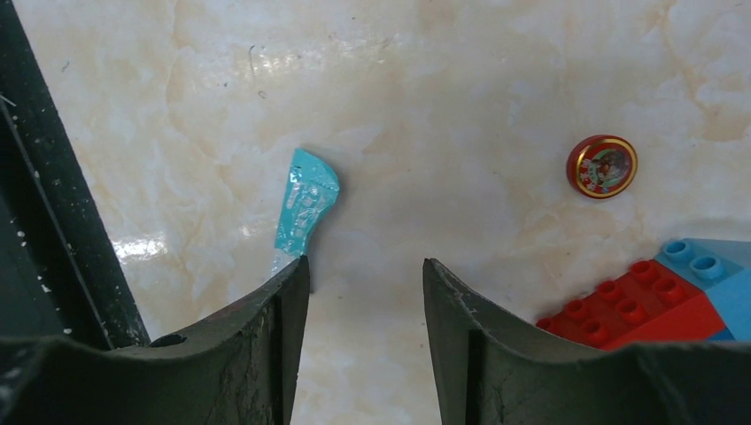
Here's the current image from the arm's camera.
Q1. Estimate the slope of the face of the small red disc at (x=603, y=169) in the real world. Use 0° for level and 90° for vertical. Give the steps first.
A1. Normal (right, down, forward): (-0.08, 0.28, -0.96)
Up: (-0.06, 0.29, -0.95)
Result: 1°

